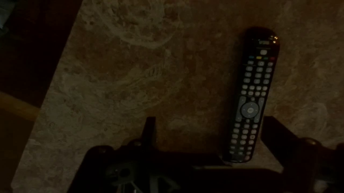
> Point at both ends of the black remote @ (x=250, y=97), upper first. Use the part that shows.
(x=265, y=27) and (x=236, y=164)
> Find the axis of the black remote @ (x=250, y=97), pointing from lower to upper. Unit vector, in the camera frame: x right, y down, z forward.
x=0.08, y=-0.95, z=-0.31
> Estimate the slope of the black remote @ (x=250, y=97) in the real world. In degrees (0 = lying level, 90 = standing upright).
1 degree.
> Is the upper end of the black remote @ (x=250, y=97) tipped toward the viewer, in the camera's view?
Yes.
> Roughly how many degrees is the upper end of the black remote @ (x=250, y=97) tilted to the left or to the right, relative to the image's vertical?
12 degrees to the right.
